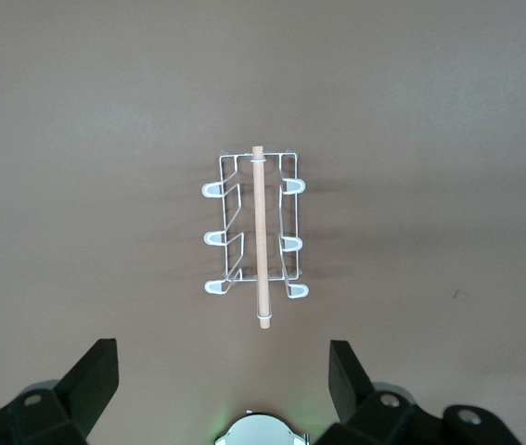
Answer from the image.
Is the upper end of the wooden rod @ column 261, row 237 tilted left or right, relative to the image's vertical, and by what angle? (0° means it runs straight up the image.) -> 2 degrees left.
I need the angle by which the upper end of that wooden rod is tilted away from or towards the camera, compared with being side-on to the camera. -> 14 degrees towards the camera.
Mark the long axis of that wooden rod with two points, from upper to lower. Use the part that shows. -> column 258, row 146 and column 264, row 328
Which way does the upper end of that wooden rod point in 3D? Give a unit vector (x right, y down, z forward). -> [-0.03, -0.98, -0.19]
